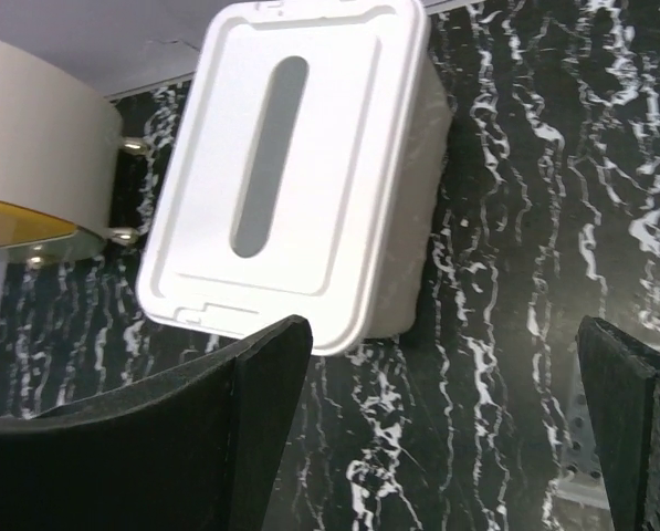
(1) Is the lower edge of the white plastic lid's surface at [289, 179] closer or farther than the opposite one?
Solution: Closer.
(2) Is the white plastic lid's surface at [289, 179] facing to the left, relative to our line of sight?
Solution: Yes.
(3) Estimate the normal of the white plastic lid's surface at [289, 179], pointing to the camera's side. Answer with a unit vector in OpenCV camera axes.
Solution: [-0.54, -0.20, -0.82]
